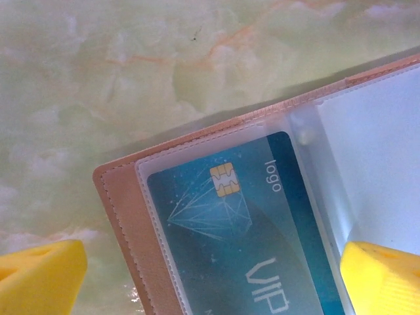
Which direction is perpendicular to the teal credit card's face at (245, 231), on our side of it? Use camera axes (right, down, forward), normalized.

x=0.02, y=0.02, z=-1.00

